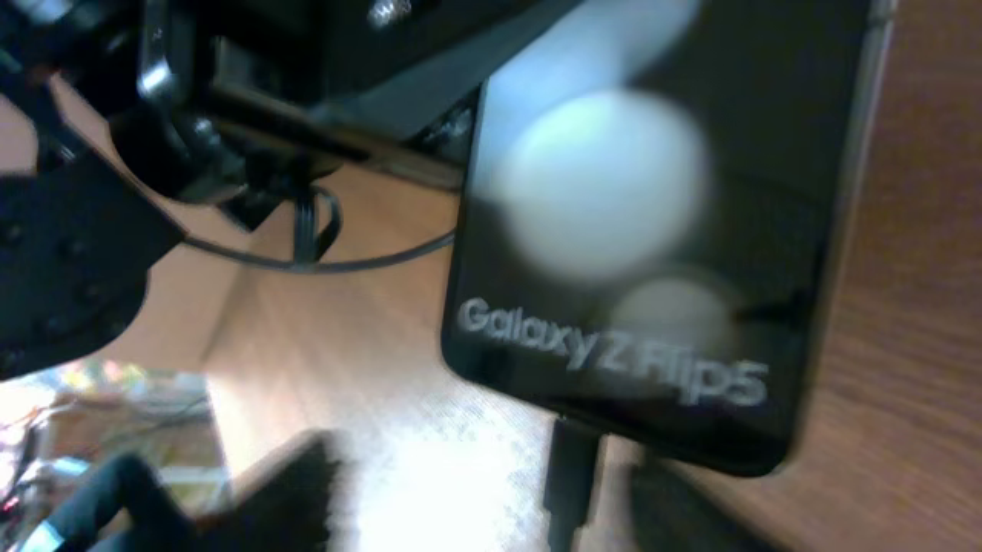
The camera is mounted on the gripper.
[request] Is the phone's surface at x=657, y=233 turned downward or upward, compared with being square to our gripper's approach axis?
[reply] up
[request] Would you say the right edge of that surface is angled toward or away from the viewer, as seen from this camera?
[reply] toward
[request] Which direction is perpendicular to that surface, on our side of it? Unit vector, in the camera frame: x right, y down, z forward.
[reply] [-0.53, -0.04, -0.85]
